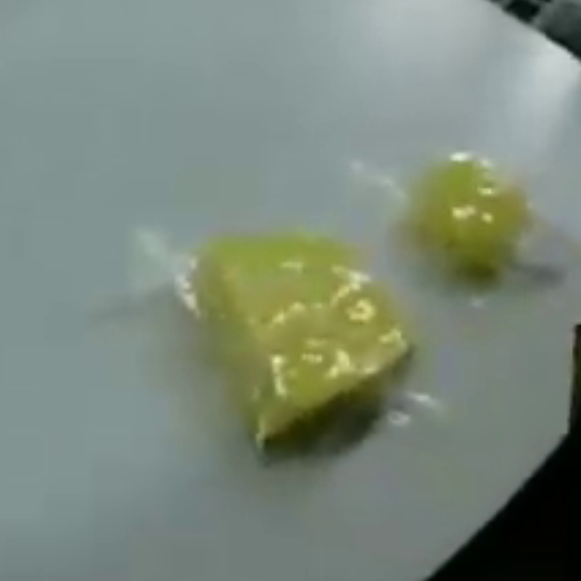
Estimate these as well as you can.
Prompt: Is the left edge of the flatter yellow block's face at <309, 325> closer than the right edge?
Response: yes

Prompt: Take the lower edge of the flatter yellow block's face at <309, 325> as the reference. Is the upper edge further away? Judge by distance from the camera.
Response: yes

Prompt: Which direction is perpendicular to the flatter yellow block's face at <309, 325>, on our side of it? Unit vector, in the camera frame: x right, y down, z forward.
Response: (0.35, -0.56, -0.75)

